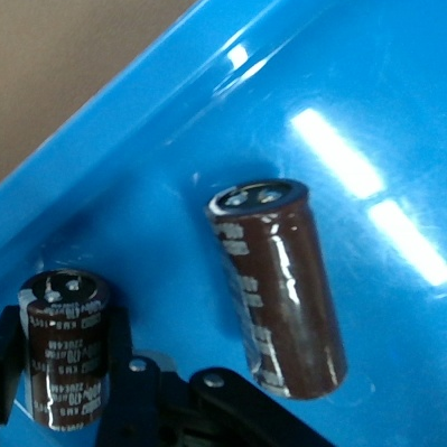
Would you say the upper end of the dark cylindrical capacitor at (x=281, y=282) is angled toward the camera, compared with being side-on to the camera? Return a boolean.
True
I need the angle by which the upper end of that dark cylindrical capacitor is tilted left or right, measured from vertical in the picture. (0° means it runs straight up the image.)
Left by 13 degrees
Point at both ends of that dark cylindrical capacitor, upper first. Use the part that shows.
(x=258, y=180) and (x=307, y=398)
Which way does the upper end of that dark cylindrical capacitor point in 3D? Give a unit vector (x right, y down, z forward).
[-0.21, -0.92, -0.34]
